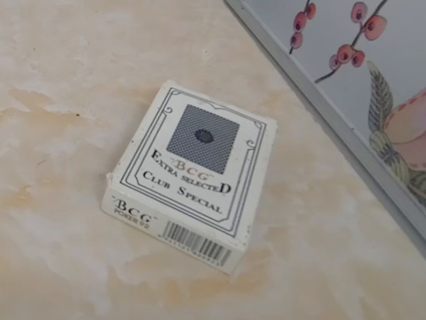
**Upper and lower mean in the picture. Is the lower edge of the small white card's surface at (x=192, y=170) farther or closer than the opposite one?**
Closer.

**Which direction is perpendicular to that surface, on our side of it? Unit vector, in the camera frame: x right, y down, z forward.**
(0.31, -0.69, -0.65)

